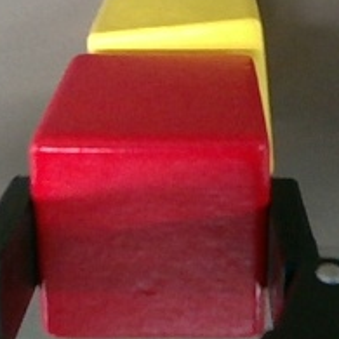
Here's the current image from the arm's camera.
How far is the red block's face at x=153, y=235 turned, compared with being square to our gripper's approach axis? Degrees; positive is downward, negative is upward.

5

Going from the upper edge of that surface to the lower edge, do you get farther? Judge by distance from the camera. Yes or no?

yes

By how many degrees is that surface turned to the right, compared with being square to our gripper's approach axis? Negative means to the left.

0

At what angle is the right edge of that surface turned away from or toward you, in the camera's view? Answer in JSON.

{"direction": "toward", "degrees": 4}

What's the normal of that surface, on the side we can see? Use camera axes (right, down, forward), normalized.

(-0.04, 0.46, -0.89)

